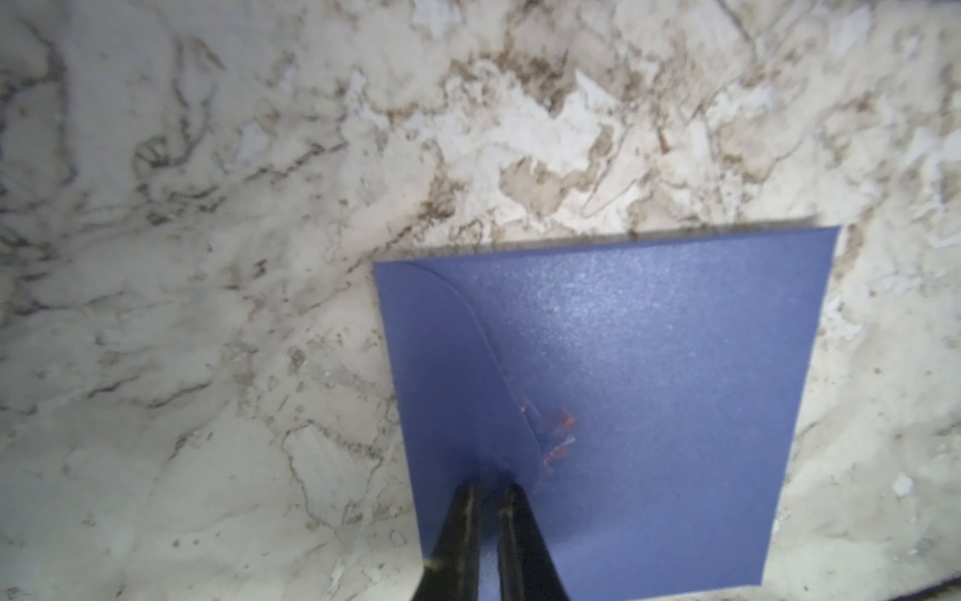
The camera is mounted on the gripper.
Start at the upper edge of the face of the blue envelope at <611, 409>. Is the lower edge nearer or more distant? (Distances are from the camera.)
more distant
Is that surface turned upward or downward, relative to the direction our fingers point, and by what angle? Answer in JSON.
{"direction": "up", "degrees": 12}
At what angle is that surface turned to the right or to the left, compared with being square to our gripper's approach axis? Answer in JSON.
{"direction": "right", "degrees": 4}
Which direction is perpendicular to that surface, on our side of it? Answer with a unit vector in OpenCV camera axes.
[0.05, 0.24, -0.97]
